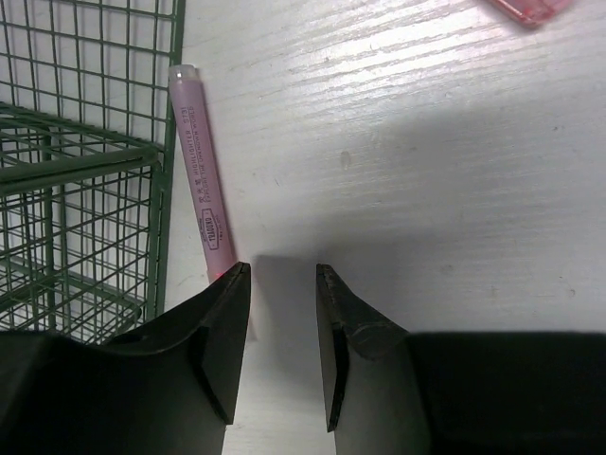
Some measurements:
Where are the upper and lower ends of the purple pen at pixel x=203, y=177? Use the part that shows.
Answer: x=182, y=64 and x=223, y=279
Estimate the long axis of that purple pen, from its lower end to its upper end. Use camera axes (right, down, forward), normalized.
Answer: (-0.12, -0.96, -0.26)
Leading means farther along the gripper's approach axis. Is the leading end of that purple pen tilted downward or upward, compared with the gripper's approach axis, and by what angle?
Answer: 55 deg up.
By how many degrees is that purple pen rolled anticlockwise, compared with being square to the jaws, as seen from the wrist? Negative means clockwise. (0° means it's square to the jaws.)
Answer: 9
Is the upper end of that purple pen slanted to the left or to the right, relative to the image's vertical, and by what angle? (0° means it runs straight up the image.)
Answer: 11 deg left.
